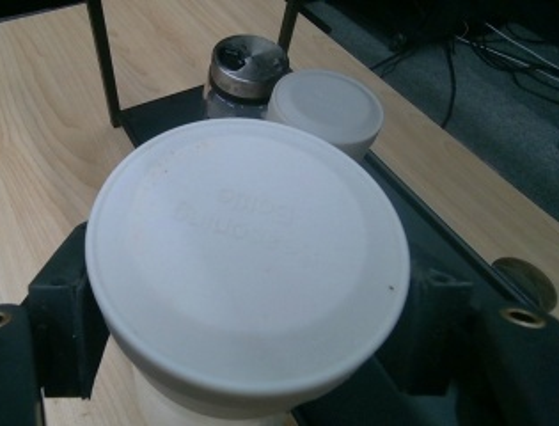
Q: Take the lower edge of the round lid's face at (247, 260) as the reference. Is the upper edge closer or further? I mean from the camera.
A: Further.
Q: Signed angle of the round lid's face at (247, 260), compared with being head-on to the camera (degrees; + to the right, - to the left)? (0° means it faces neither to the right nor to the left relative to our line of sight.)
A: 9
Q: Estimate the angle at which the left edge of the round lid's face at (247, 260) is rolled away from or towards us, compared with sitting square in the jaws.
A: 0 deg.
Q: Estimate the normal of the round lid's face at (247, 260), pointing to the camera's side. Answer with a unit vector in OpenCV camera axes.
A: x=0.19, y=-0.56, z=-0.81
